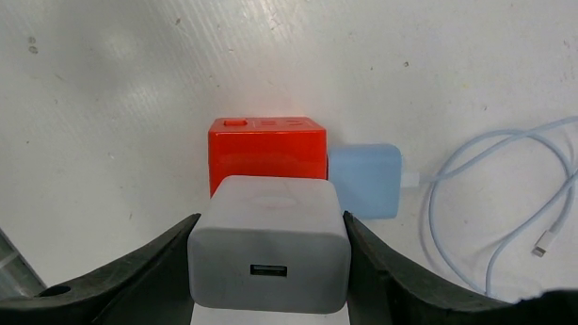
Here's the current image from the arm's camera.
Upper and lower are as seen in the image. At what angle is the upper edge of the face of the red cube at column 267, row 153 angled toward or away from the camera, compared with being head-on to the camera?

12 degrees toward the camera

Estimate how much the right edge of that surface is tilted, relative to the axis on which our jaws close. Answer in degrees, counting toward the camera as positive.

-5

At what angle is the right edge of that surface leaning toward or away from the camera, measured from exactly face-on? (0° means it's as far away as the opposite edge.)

2 degrees away from the camera

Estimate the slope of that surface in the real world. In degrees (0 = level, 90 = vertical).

1 degree

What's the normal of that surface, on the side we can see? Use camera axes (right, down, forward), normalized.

x=0.09, y=0.23, z=-0.97

